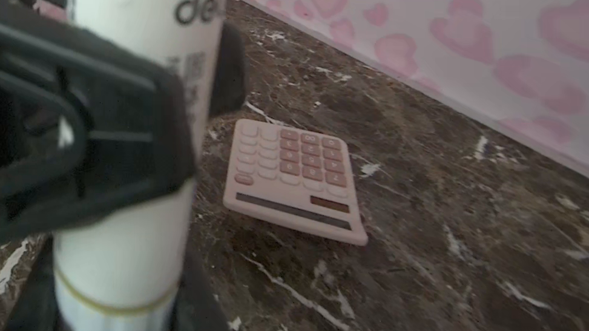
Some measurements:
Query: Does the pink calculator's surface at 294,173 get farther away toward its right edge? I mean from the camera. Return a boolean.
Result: true
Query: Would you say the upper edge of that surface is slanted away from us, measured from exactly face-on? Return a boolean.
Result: true
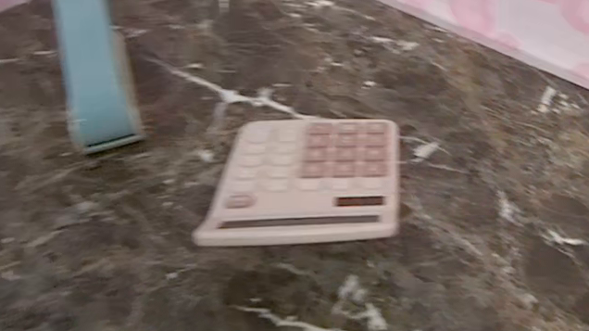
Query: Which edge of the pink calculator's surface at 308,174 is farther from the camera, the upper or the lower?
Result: upper
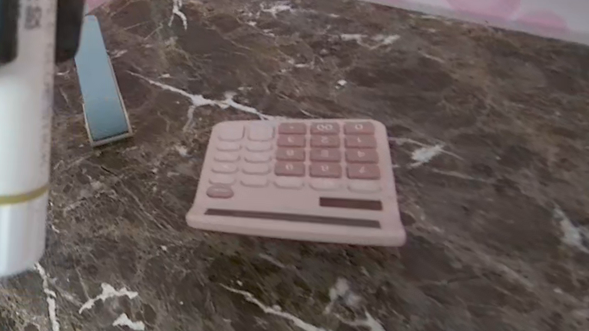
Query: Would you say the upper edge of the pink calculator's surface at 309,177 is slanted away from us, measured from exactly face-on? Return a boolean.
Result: true
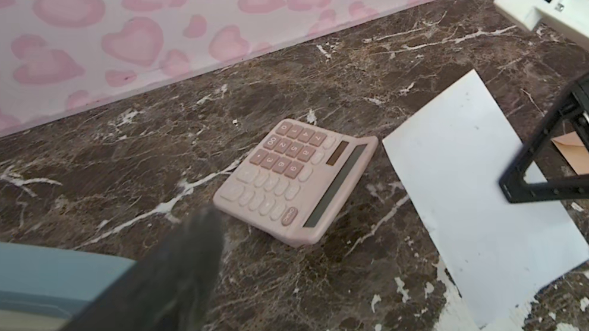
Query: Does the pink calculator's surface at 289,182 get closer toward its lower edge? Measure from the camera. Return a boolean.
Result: true
